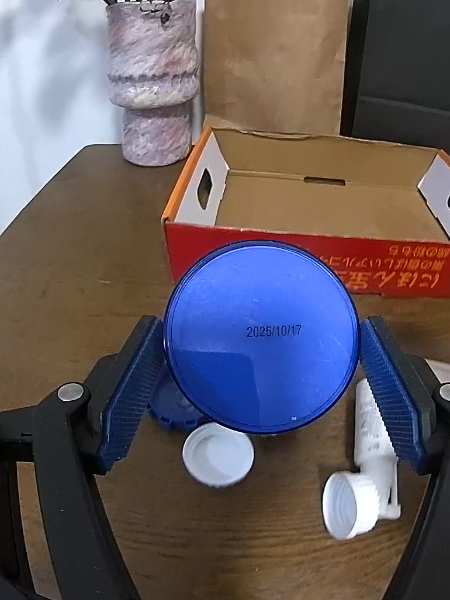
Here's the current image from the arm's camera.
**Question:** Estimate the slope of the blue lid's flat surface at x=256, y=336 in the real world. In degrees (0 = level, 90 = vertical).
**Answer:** 31 deg.

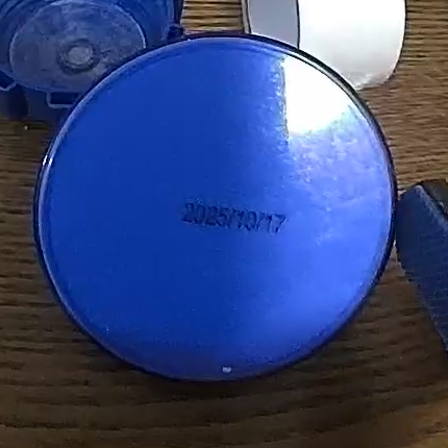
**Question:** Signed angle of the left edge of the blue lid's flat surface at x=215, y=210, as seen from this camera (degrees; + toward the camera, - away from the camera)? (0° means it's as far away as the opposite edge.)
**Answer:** 6

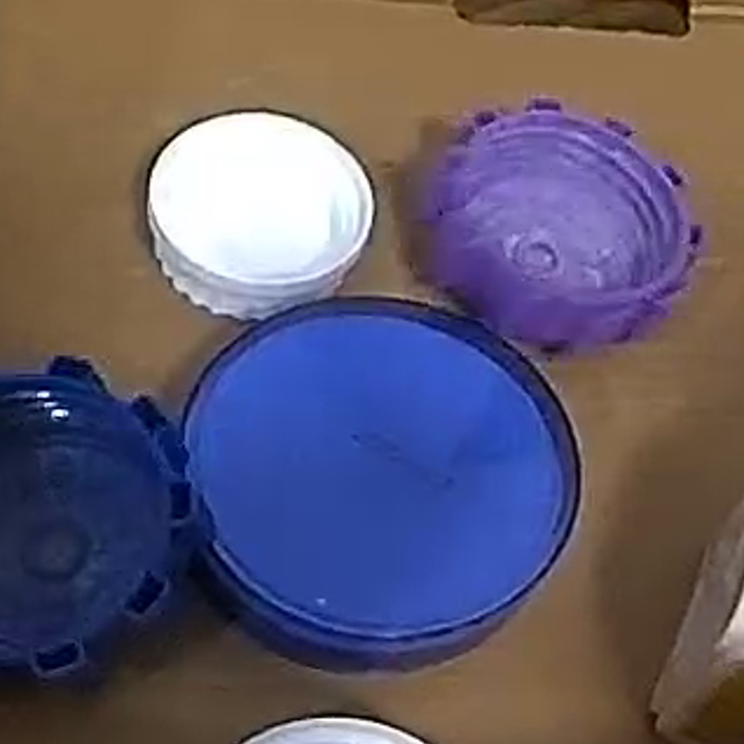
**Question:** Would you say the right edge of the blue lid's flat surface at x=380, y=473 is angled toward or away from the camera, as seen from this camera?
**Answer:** Away from the camera.

